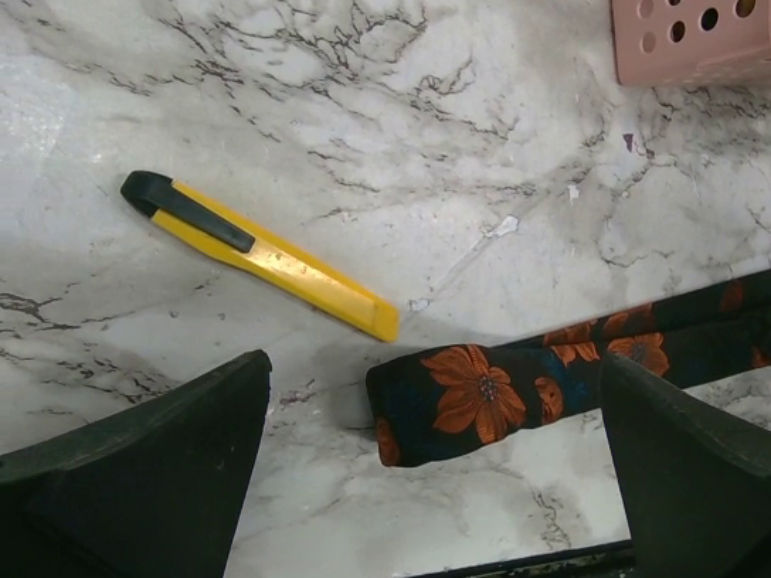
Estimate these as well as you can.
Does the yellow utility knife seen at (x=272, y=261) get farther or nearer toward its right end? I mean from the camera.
farther
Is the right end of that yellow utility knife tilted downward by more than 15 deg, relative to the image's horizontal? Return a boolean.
true
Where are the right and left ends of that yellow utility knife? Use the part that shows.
(x=400, y=329) and (x=125, y=181)
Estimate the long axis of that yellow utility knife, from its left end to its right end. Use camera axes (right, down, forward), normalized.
[0.77, 0.45, 0.45]
